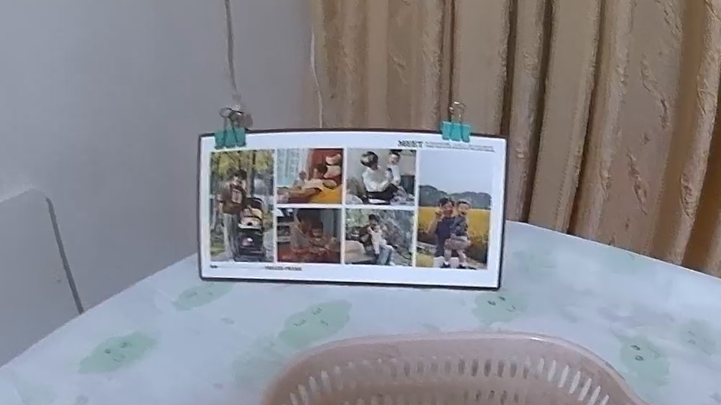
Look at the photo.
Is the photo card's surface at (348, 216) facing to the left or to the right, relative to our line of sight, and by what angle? Left by 7°.
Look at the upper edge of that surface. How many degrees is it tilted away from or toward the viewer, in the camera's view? Toward by 3°.
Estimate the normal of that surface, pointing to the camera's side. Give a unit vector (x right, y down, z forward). (-0.09, 0.01, -1.00)
